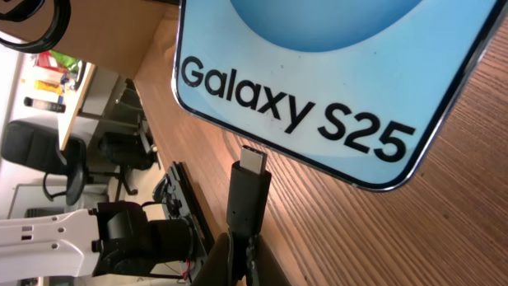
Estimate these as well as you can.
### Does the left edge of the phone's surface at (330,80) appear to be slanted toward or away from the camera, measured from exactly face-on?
away

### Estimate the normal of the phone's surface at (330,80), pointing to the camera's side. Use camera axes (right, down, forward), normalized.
x=-0.47, y=0.22, z=-0.86

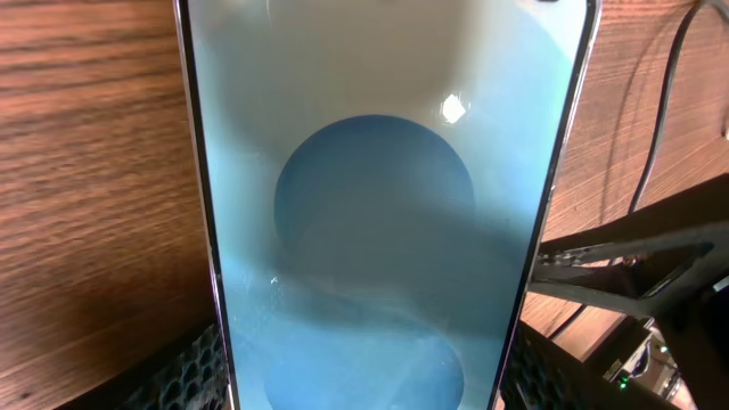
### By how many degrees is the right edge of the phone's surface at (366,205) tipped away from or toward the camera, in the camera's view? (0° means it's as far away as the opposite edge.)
away by 4°

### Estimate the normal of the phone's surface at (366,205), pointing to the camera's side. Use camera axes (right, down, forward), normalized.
x=0.05, y=0.39, z=-0.92

